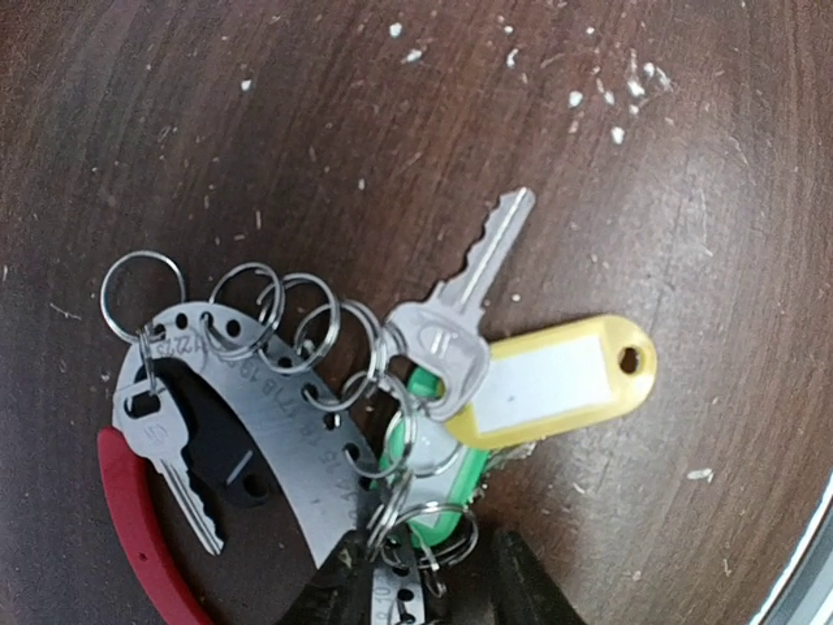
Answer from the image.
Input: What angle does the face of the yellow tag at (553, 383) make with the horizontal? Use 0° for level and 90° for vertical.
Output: 2 degrees
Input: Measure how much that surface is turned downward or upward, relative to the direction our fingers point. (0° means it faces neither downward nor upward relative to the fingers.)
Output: 25 degrees up
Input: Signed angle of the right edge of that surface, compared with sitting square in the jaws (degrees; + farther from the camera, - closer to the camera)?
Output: -4
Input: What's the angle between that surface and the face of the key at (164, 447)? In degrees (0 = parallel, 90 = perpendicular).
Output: 8 degrees
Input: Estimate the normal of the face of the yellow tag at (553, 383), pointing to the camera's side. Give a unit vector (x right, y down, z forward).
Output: [-0.11, -0.03, -0.99]
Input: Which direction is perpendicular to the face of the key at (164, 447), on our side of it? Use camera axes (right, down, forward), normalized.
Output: [-0.08, 0.11, -0.99]
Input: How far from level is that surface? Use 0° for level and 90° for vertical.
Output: 6 degrees
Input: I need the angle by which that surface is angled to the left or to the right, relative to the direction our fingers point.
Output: 2 degrees left
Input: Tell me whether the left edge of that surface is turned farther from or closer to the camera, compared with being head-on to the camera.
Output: Farther
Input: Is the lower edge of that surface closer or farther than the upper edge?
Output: Farther
